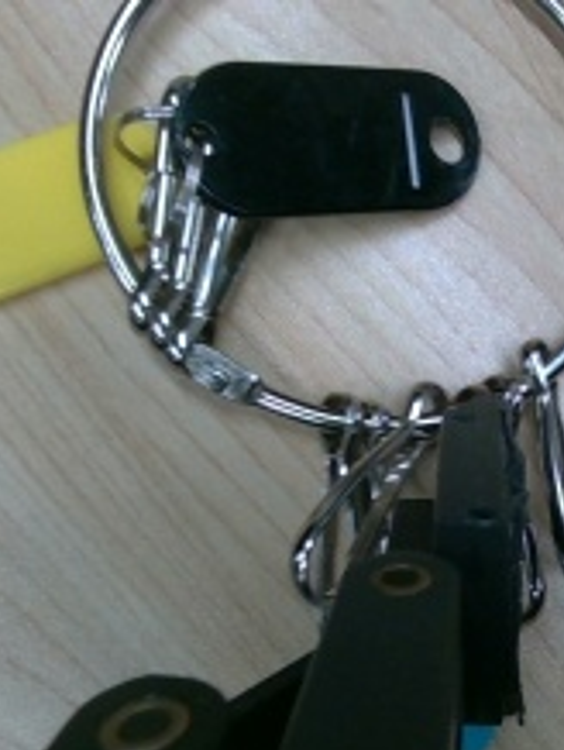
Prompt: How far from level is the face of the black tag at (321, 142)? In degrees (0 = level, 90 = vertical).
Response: 14 deg

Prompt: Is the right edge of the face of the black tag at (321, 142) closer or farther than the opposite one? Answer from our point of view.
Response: farther

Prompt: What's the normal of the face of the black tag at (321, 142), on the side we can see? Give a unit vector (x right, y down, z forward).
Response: x=0.11, y=-0.01, z=-0.99

